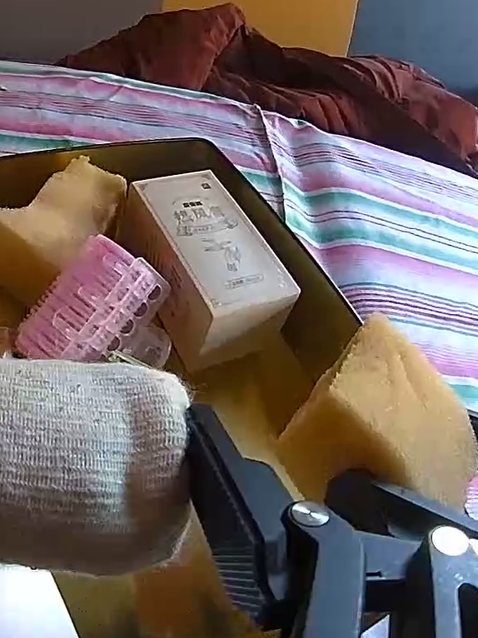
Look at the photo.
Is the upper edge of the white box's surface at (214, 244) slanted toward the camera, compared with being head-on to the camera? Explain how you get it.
Normal (right, down, forward): [0.29, -0.60, -0.75]
Result: no

